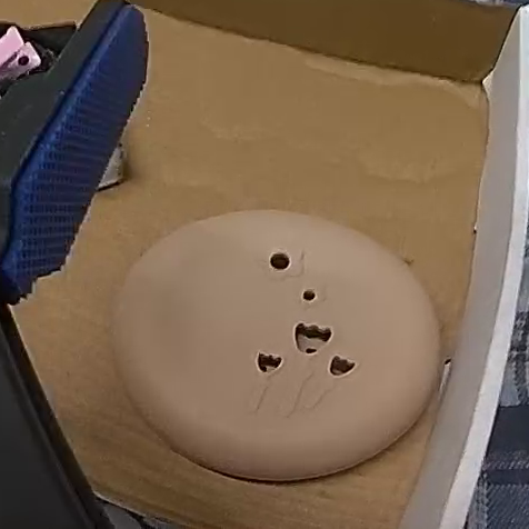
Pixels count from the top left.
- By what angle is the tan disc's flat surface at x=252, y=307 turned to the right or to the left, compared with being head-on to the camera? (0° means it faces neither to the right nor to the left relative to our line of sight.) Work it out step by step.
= Normal (right, down, forward): (-0.05, -0.47, -0.88)
Result: 4° to the left
